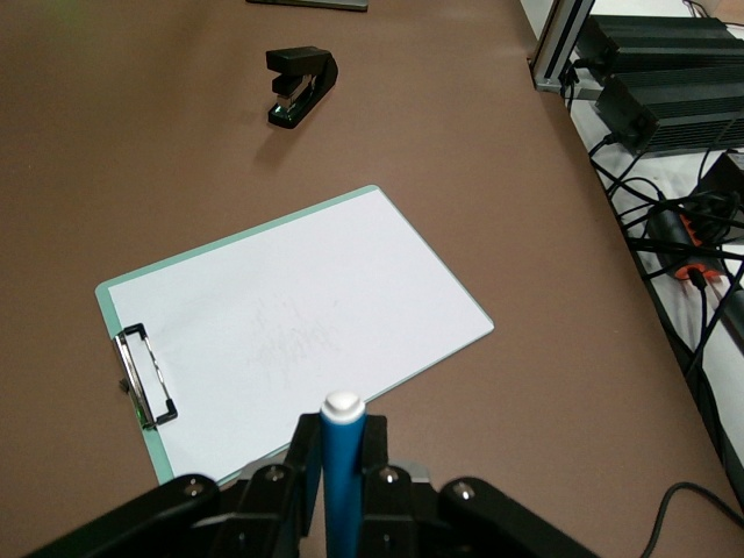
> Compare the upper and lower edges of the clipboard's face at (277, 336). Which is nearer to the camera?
lower
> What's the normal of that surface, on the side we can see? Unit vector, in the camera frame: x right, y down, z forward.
[0.09, -0.59, -0.80]
